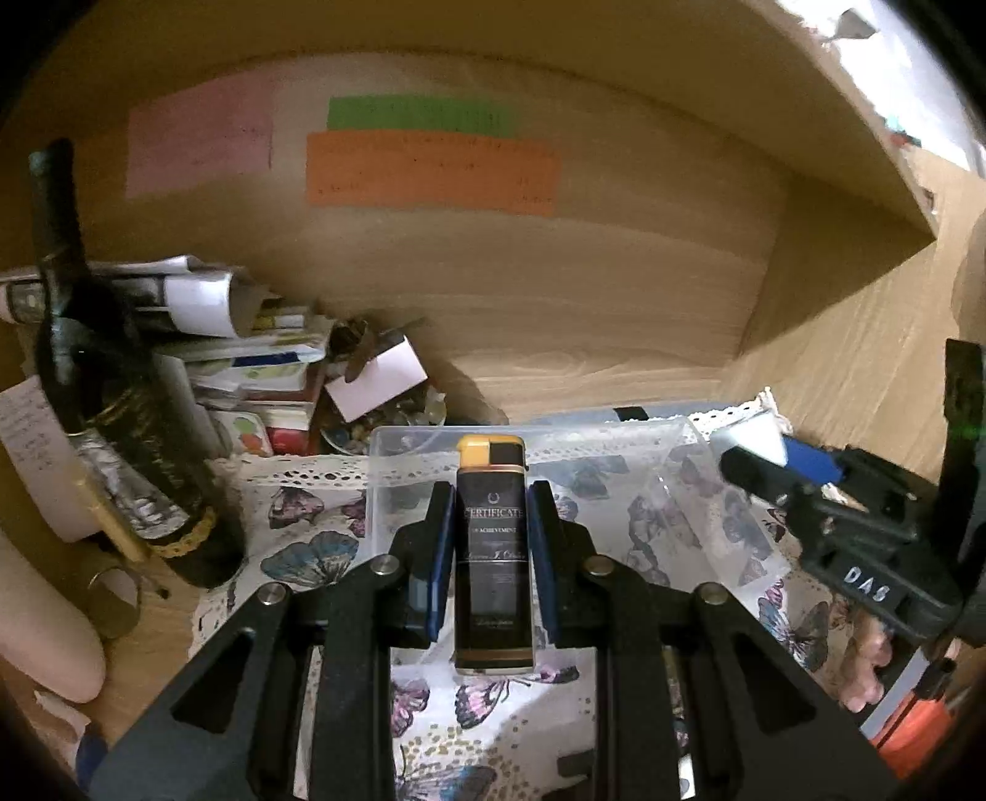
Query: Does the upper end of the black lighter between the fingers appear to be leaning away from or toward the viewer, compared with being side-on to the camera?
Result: Away.
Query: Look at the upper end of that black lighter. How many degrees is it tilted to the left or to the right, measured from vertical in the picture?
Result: 1° left.
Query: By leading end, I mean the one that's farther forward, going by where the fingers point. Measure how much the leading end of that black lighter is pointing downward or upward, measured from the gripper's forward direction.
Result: 39° up.
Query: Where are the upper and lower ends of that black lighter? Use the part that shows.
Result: (491, 434) and (494, 674)
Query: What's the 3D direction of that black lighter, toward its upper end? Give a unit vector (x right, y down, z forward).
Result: (-0.01, -0.82, 0.58)
